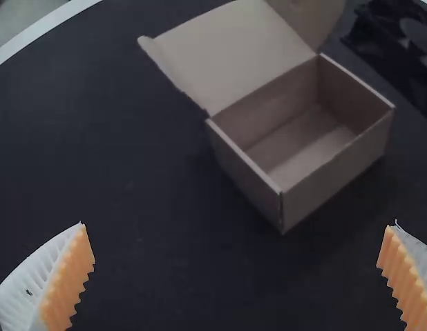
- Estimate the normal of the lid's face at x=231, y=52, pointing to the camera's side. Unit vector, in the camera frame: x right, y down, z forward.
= [0.03, -0.28, -0.96]
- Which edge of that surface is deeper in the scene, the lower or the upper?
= Upper.
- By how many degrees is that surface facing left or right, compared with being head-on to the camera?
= Right by 5 deg.
